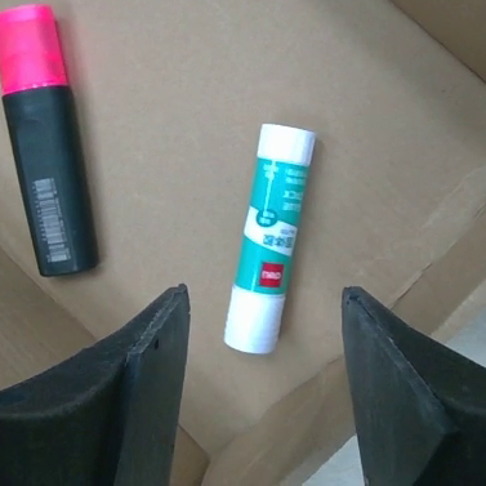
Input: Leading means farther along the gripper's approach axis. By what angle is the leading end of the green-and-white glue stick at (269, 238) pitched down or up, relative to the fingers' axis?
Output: 46 degrees up.
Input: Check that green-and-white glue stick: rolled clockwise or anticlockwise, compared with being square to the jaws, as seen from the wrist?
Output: Clockwise.
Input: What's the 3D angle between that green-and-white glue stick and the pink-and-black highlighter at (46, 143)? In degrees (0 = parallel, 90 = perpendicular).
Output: 21 degrees.
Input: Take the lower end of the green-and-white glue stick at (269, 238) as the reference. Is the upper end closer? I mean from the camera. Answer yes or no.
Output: Yes.
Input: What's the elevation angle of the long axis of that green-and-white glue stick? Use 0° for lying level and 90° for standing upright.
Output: 2 degrees.
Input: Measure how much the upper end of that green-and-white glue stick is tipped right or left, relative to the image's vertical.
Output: 11 degrees right.
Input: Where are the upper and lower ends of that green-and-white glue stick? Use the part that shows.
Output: (290, 127) and (246, 352)
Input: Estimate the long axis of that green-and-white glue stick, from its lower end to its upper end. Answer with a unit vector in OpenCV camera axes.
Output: x=0.19, y=-0.97, z=-0.16
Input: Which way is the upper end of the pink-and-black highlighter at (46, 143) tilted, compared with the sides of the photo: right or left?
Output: Left.
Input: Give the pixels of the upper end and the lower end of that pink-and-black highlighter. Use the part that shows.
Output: (18, 5) and (73, 273)
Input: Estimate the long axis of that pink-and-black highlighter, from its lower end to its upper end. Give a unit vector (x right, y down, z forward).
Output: x=-0.19, y=-0.97, z=-0.15
